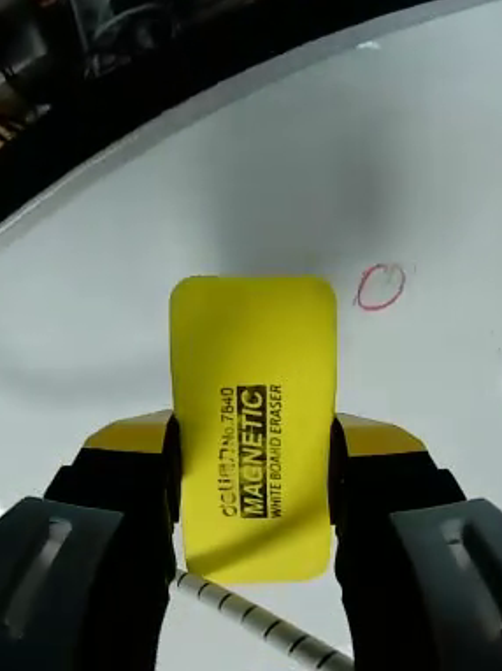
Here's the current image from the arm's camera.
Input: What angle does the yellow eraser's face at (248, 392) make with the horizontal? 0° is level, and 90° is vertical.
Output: 10 degrees.
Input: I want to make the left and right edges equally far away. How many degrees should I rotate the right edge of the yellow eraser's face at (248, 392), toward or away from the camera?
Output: 0 degrees.
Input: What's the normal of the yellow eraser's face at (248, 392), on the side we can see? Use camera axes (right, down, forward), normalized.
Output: x=0.01, y=-0.03, z=-1.00
